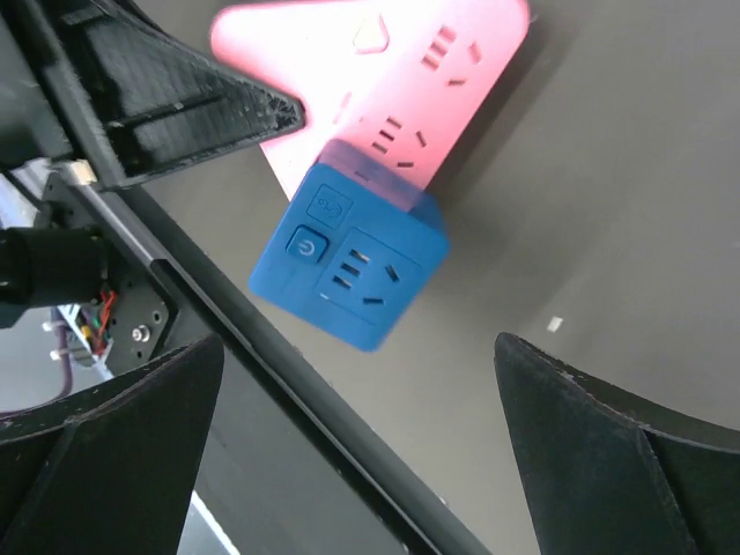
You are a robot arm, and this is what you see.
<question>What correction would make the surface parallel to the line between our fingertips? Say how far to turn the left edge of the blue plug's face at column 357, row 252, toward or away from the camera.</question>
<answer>turn it 3° toward the camera</answer>
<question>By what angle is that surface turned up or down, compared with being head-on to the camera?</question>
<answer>16° down</answer>
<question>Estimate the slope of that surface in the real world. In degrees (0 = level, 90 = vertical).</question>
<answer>30°</answer>
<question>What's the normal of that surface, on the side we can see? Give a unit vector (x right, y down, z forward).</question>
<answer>x=-0.03, y=0.33, z=-0.94</answer>
